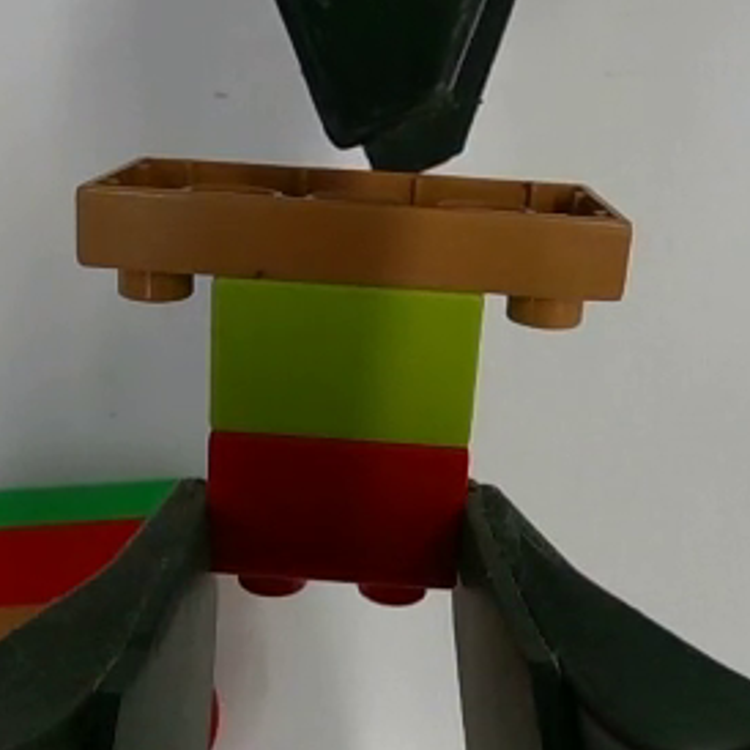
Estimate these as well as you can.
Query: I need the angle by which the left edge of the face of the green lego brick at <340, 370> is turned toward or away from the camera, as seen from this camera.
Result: away by 3 degrees
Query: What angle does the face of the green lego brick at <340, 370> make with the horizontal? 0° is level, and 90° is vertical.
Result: 36 degrees
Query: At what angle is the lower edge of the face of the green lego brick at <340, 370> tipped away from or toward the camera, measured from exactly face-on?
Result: away by 19 degrees
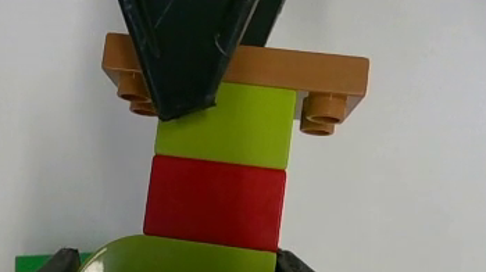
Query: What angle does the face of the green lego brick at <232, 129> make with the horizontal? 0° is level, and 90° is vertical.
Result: 16 degrees
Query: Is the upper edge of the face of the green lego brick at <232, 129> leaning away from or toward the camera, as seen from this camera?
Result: away
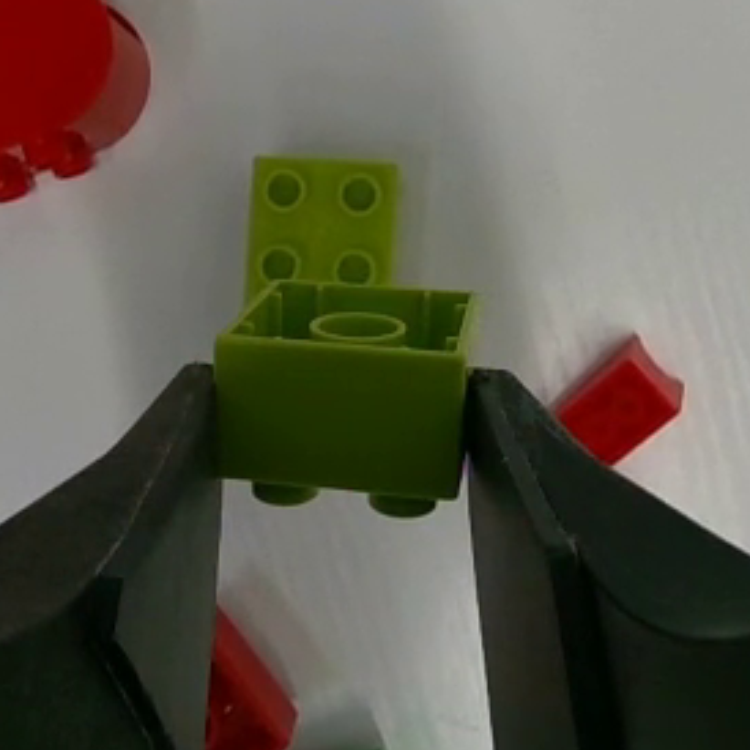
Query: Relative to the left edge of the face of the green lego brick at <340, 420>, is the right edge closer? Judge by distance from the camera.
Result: yes
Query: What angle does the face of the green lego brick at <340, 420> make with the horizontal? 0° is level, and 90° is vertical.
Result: 17 degrees
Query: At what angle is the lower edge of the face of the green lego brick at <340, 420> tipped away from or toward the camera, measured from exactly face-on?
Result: away by 23 degrees
